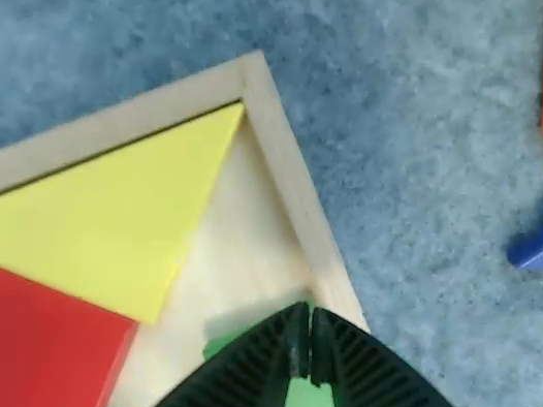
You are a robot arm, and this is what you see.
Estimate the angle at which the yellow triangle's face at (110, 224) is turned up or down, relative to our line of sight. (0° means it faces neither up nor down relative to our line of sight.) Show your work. Normal (right, down, forward): (-0.06, 0.02, -1.00)
Result: down by 4 deg
